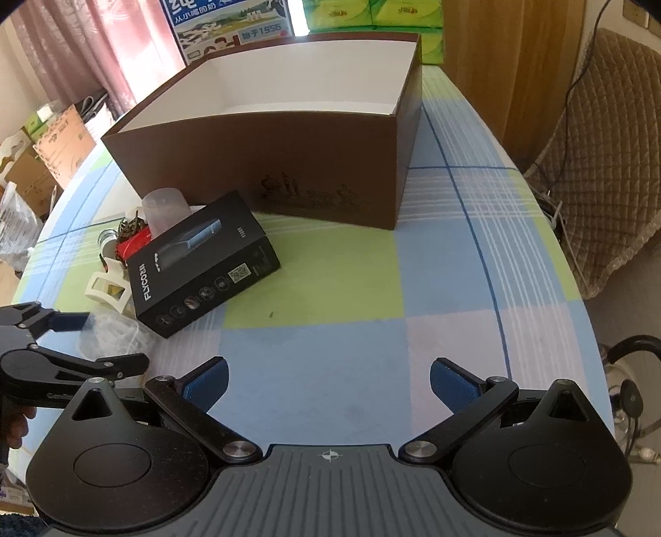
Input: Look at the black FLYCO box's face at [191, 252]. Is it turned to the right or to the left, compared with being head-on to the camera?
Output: Left
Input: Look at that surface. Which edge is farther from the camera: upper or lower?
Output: Upper
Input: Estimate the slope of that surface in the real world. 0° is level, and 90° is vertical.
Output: 1°
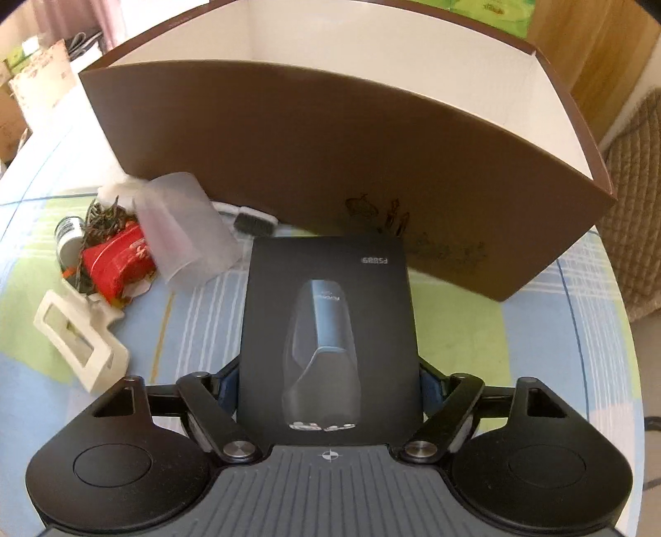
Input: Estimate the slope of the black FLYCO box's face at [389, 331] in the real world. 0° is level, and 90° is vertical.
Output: 2°
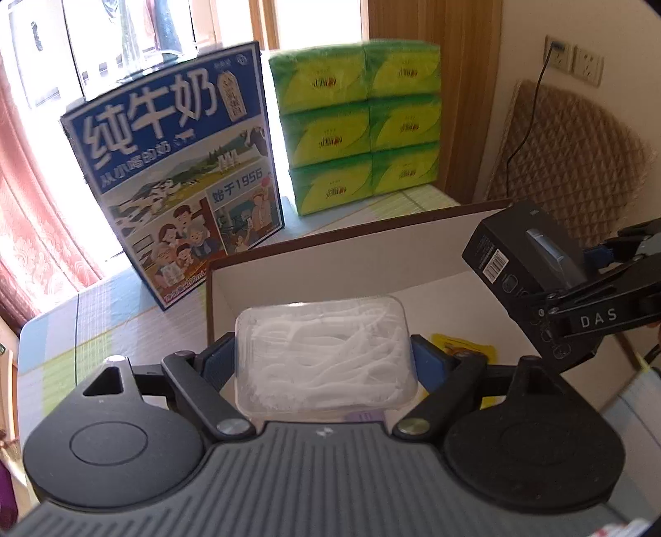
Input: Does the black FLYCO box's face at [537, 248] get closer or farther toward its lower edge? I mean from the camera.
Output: Closer
